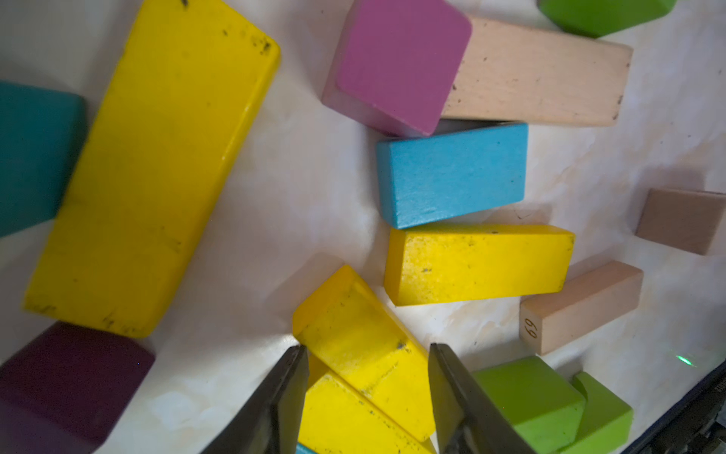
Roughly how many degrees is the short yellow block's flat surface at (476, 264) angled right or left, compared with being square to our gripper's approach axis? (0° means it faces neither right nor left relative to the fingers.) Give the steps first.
Normal (right, down, forward): (0.27, 0.29, -0.92)
Fingers: (0.01, -0.48, 0.88)
Result: 17° right

